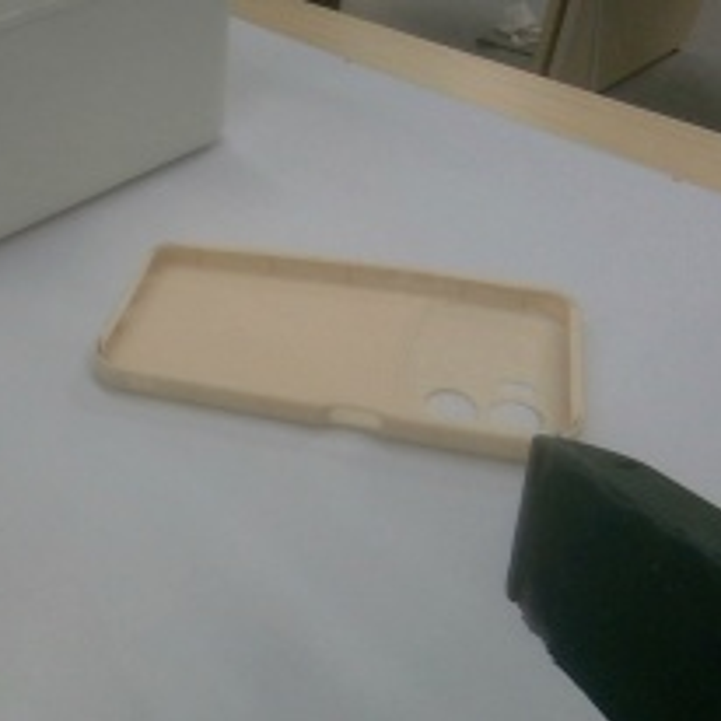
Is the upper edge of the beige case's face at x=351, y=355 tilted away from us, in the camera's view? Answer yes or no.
Yes
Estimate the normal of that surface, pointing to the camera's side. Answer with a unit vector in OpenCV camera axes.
[0.10, -0.72, -0.68]
